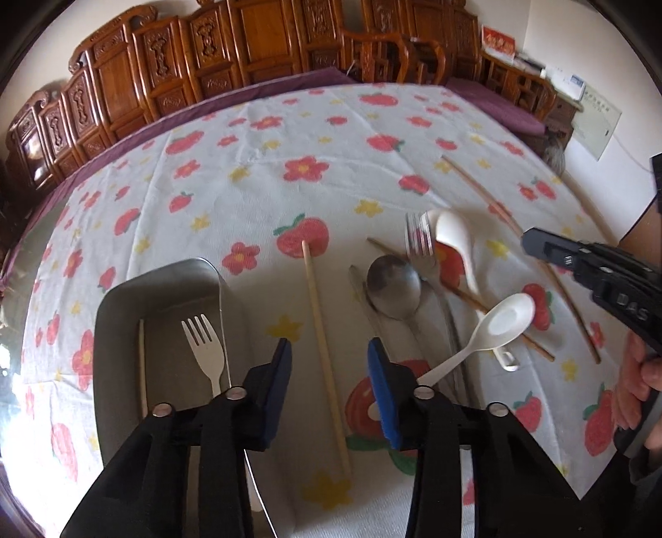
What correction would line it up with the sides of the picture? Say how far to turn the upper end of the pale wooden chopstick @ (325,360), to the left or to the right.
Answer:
Turn it 11 deg right.
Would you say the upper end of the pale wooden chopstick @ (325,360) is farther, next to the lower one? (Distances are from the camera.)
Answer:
Yes.
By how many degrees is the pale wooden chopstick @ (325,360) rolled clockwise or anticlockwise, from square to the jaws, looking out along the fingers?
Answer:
14 deg anticlockwise.
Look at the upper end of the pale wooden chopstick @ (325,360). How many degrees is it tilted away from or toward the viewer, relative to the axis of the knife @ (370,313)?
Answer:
0 deg.
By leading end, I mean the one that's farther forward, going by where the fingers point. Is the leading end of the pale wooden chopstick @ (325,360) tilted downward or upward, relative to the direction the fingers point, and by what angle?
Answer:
46 deg up.
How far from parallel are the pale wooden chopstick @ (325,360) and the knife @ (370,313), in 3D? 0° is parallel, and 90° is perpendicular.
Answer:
9 deg.
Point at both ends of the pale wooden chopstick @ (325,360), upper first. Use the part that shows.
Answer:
(304,240) and (349,478)
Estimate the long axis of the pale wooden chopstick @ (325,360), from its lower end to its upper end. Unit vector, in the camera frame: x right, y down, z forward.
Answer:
x=-0.18, y=-0.84, z=0.52
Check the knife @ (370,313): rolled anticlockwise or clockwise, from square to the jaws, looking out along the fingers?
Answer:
Anticlockwise.
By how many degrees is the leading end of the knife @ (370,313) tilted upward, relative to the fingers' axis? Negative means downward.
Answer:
45
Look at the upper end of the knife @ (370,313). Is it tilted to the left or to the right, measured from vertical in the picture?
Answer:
Left.
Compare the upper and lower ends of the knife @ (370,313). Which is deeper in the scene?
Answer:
Upper.
